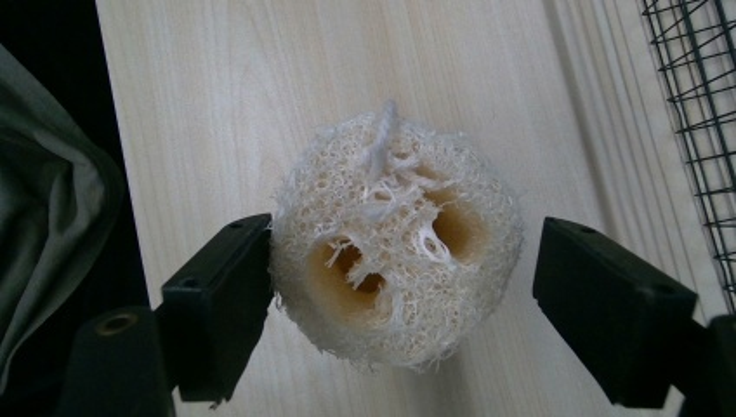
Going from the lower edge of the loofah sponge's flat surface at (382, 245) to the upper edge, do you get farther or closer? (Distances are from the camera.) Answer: closer
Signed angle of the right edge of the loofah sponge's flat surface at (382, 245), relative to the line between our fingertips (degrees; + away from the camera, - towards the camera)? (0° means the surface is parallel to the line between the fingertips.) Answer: -3
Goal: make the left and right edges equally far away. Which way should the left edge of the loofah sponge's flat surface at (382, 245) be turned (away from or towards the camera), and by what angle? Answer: 0°
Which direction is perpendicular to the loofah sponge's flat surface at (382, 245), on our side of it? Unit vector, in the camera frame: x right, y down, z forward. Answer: [-0.04, 0.18, -0.98]
